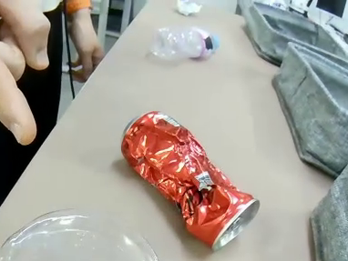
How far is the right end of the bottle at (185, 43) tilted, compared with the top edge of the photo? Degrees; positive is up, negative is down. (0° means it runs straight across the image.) -1
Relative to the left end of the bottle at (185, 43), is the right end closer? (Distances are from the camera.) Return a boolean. False
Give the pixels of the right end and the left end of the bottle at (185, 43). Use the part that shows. (219, 45) and (150, 43)
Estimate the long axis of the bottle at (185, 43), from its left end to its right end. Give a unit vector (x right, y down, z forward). (0.77, -0.15, 0.62)
